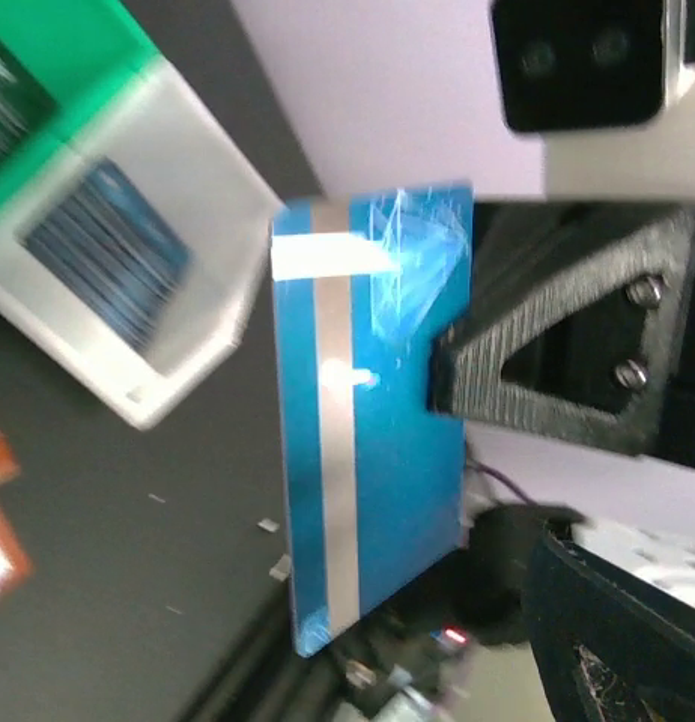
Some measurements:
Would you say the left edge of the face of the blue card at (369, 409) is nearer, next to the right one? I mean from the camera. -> Yes.
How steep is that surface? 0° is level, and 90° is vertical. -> 36 deg.
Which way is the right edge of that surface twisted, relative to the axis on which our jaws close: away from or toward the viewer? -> Away from the viewer.
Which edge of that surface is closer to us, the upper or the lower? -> The upper edge.
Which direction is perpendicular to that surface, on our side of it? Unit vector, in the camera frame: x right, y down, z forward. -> x=0.66, y=0.17, z=-0.73
